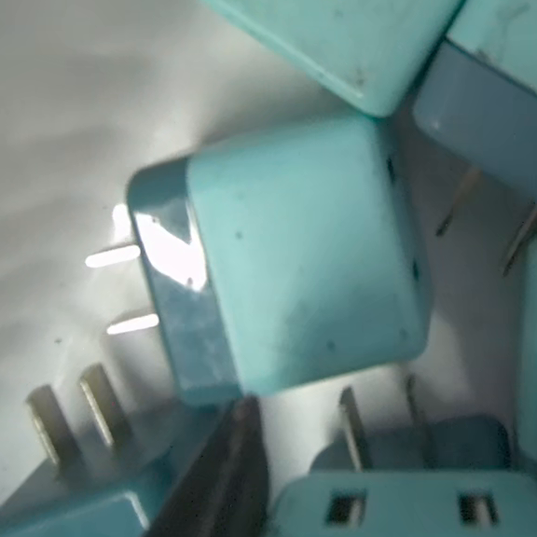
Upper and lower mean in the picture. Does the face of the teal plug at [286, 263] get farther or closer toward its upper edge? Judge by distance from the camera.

closer

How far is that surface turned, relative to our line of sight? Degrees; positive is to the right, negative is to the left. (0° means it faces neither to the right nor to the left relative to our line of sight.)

-16

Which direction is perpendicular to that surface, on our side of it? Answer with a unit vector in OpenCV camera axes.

x=-0.28, y=0.30, z=-0.91

